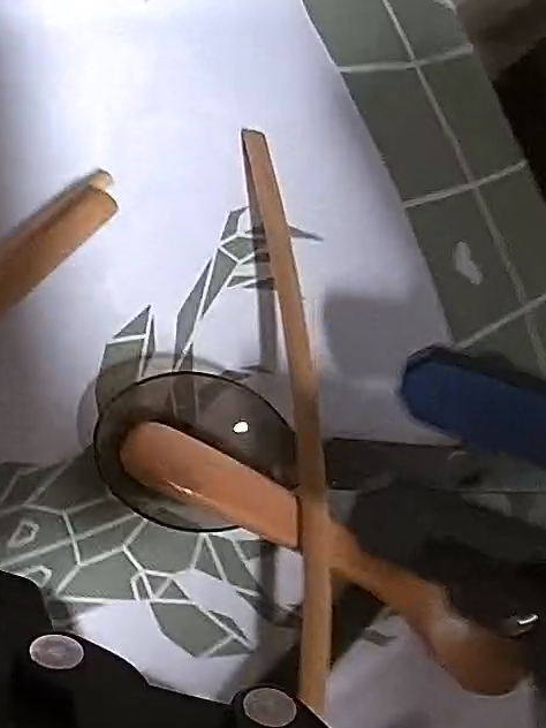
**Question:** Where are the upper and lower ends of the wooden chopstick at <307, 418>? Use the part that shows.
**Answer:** <250, 127> and <315, 713>

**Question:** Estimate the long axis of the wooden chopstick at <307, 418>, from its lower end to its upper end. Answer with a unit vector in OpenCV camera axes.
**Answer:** [-0.14, -0.93, 0.35]

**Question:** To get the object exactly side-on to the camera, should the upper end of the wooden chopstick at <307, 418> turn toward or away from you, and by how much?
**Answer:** turn it 19 degrees toward me

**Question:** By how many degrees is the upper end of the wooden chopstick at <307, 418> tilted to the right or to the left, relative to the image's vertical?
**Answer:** 6 degrees left

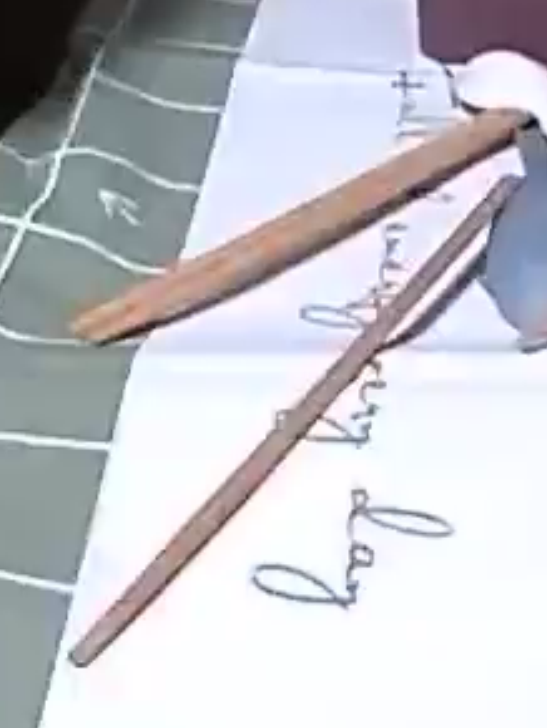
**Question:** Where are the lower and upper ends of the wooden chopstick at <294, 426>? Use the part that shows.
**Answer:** <72, 663> and <517, 187>

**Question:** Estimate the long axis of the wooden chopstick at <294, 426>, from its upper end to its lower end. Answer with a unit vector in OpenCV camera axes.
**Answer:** [-0.56, 0.56, -0.61]

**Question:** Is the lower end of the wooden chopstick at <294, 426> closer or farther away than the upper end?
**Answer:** closer

